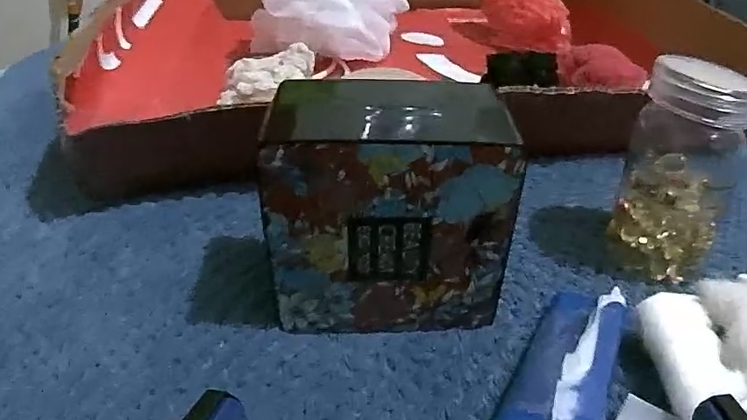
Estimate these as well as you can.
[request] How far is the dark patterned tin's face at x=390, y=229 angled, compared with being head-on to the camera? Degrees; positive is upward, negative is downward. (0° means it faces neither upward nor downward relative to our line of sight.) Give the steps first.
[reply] Normal (right, down, forward): (0.02, 0.57, -0.82)
Result: -37
